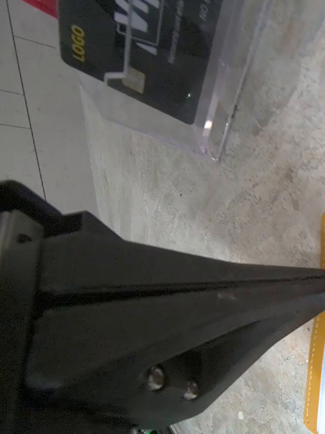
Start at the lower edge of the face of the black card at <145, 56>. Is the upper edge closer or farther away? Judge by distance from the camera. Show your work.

Normal (right, down, forward): x=-0.27, y=0.69, z=-0.67
Result: Closer

